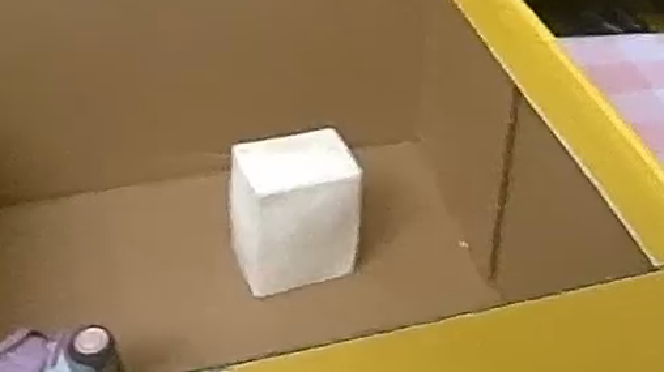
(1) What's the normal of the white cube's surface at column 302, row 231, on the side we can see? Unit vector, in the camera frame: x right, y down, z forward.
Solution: x=0.33, y=0.60, z=-0.72
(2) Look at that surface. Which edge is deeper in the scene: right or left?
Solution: Right
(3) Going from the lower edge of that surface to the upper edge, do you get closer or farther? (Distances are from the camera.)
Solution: Closer
